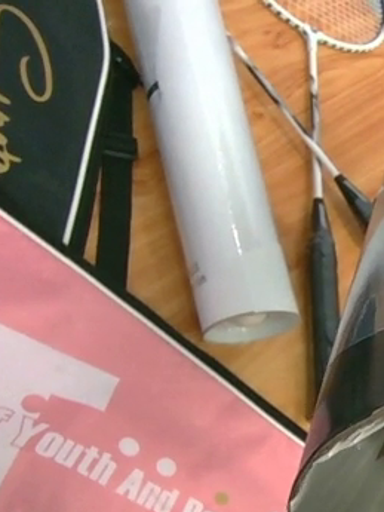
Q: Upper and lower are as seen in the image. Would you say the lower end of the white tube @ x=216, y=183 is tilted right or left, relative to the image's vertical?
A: Right.
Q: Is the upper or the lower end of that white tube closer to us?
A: The lower end.
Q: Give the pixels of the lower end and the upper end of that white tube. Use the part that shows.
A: x=253, y=340 and x=173, y=0
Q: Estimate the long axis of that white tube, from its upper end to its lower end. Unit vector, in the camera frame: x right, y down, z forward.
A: (0.15, 0.89, -0.42)
